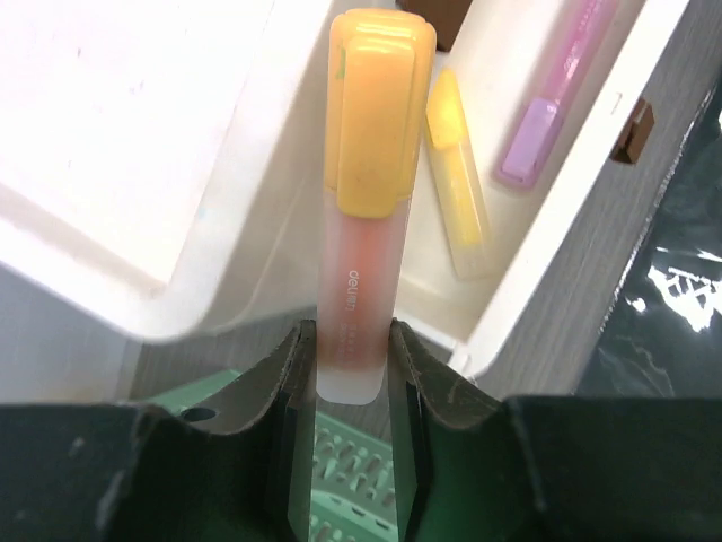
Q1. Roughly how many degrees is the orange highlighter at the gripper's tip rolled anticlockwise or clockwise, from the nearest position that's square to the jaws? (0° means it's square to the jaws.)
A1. 5° clockwise

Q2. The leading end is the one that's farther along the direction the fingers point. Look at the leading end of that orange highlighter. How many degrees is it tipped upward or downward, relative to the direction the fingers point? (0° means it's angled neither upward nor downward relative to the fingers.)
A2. 72° up

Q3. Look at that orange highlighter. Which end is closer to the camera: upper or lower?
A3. upper

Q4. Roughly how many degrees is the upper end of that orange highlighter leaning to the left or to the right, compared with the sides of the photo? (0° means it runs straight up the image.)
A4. 6° right

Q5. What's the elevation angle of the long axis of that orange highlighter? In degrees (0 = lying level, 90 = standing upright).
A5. 25°

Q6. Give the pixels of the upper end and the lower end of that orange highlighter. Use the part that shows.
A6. (385,10) and (343,403)

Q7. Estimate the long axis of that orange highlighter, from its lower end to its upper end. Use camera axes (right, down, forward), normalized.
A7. (0.09, -0.84, -0.53)

